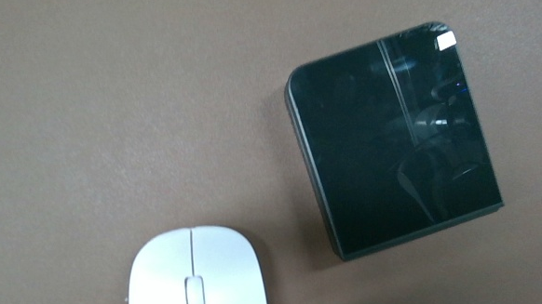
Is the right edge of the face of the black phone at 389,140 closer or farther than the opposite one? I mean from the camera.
farther
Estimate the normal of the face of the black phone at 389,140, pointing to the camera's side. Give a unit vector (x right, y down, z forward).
(0.07, -0.11, -0.99)
